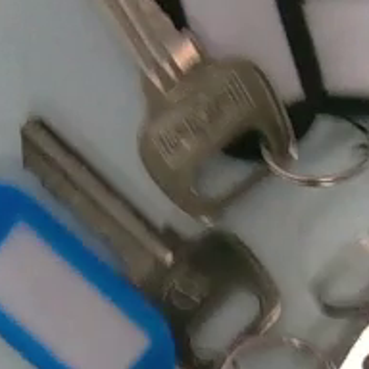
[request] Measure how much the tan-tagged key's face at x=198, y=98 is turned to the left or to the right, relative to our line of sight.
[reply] 7° left
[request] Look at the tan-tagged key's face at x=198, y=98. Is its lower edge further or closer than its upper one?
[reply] closer
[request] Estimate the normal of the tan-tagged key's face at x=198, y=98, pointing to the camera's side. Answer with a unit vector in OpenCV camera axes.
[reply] x=-0.14, y=-0.07, z=-0.99
